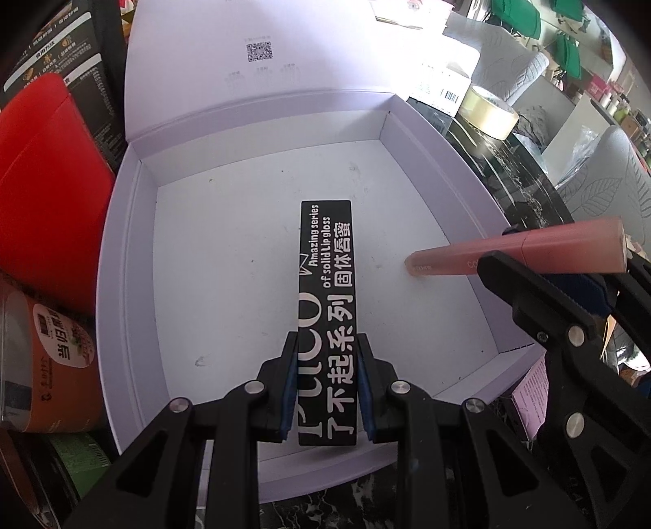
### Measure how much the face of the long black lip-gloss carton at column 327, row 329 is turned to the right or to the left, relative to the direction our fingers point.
3 degrees left

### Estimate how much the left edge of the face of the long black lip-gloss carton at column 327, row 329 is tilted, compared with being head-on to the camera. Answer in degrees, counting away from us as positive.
1

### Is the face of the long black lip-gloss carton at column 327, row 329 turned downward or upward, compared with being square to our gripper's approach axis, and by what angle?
32 degrees up

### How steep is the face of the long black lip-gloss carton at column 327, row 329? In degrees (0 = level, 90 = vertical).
10 degrees

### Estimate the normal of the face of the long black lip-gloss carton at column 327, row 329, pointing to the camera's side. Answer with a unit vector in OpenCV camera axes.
(-0.02, -0.33, -0.94)

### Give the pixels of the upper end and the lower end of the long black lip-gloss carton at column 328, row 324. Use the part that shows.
column 327, row 200 and column 328, row 447

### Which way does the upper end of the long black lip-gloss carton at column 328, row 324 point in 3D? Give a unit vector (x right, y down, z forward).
(0.00, -0.94, 0.33)

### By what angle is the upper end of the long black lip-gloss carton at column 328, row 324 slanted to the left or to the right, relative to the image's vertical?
0 degrees

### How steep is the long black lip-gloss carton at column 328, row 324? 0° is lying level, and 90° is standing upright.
7 degrees

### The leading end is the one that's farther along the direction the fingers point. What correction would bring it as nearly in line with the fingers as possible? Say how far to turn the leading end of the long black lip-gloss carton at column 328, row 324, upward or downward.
turn it 58 degrees down

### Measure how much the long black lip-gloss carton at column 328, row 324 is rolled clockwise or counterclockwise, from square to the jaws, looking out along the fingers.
0 degrees

